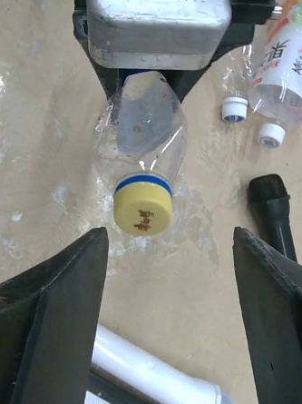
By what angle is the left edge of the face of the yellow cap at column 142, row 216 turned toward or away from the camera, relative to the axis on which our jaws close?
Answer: Toward the camera by 5°
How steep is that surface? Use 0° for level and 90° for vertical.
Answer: 52°
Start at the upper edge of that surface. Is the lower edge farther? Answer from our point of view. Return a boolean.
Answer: True
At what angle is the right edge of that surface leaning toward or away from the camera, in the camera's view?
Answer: Away from the camera by 2°
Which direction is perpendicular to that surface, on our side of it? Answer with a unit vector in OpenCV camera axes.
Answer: [0.03, 0.68, -0.74]
